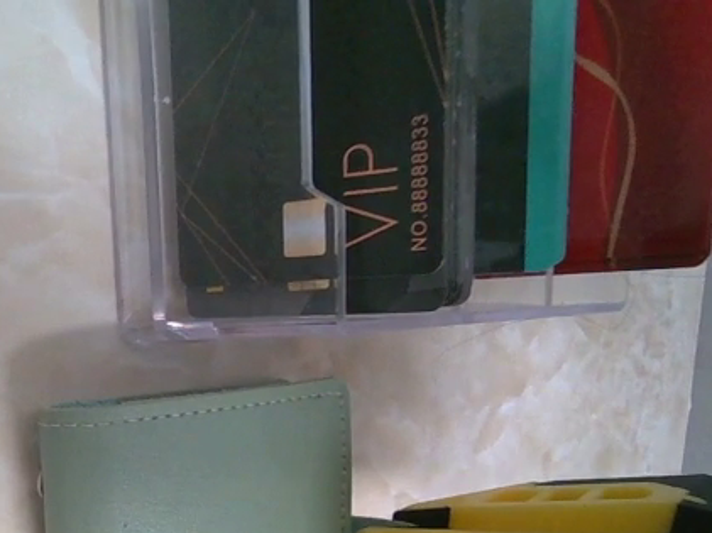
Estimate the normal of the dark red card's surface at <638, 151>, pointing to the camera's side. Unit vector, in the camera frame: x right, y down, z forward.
[-0.15, -0.02, -0.99]

